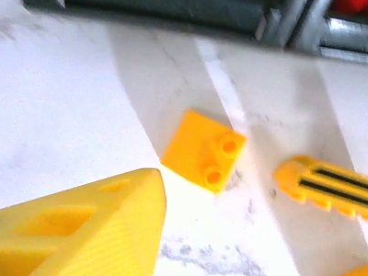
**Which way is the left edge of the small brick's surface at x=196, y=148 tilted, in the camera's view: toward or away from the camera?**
away from the camera

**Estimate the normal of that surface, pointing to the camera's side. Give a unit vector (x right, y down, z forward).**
(-0.53, -0.19, -0.82)

